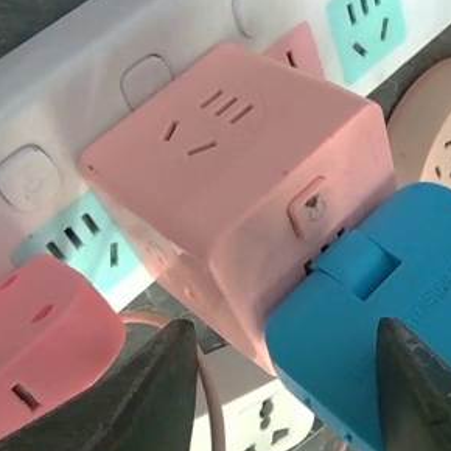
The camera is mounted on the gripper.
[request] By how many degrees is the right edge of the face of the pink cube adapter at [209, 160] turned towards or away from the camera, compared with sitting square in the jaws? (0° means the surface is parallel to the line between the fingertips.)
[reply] towards the camera by 15 deg
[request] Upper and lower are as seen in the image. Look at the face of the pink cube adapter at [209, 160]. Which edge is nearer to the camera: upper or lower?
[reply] the lower edge
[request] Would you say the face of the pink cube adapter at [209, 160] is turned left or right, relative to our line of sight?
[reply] left
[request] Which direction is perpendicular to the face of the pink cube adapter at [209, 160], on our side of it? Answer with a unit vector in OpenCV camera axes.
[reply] (-0.33, -0.59, -0.74)
